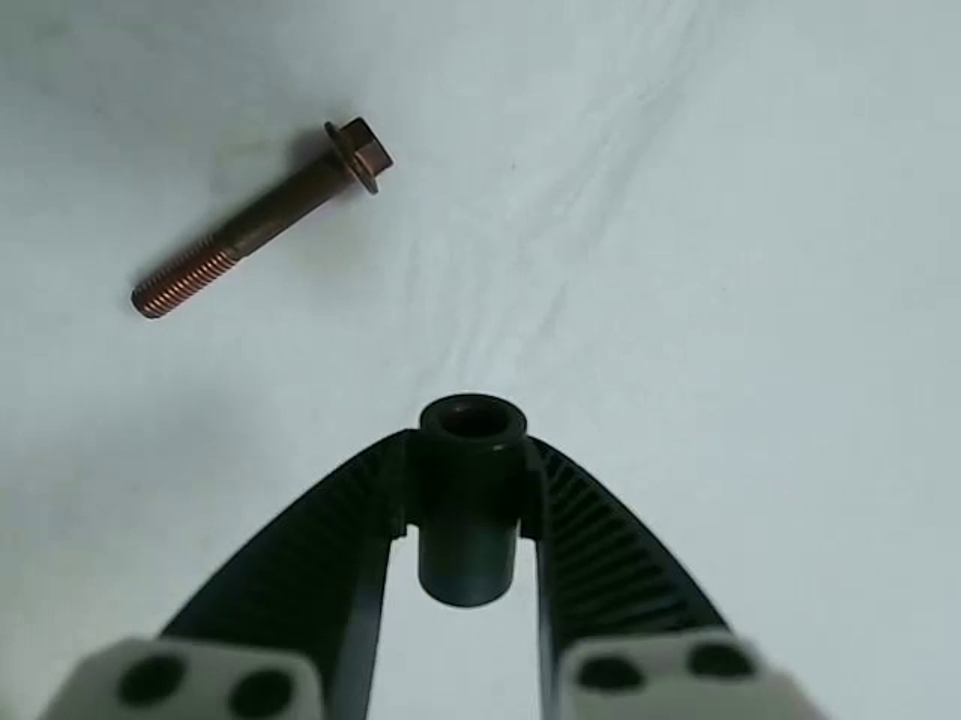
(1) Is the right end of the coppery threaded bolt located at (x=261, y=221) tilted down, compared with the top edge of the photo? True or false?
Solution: False.
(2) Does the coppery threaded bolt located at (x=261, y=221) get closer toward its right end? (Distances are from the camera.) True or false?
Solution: True.
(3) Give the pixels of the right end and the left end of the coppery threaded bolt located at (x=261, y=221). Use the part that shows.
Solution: (x=376, y=137) and (x=138, y=311)
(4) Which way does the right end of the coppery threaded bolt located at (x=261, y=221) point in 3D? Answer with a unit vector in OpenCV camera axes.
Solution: [0.82, -0.57, -0.09]
